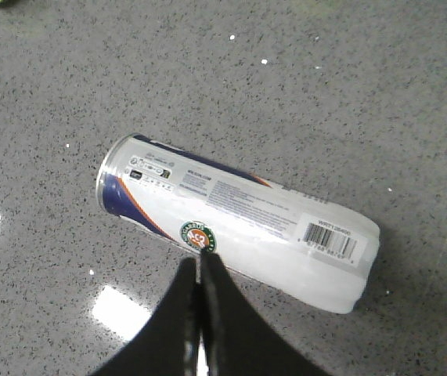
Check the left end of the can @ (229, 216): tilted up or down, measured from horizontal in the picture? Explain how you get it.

Ends: left (103, 159); right (368, 278)
Result: Up.

